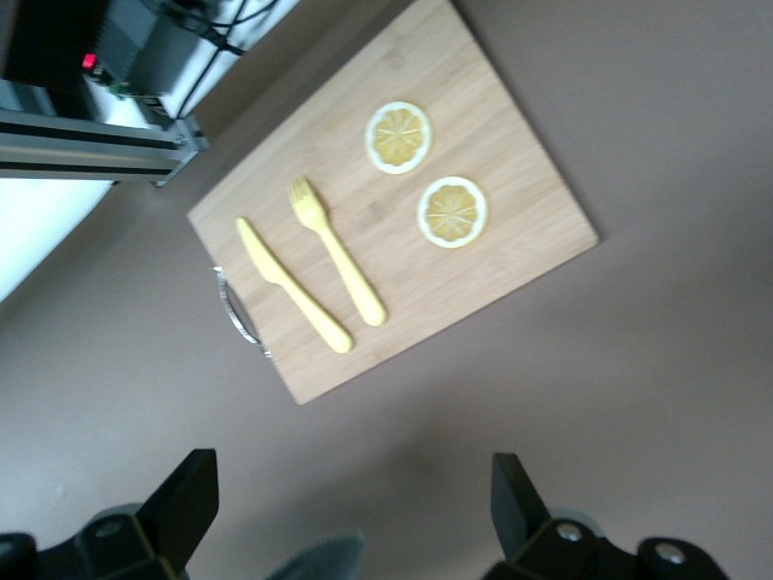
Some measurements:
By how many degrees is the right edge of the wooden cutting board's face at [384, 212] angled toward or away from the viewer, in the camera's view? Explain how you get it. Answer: Normal (right, down, forward): x=-0.36, y=0.17, z=-0.92
Result: 21 degrees toward the viewer
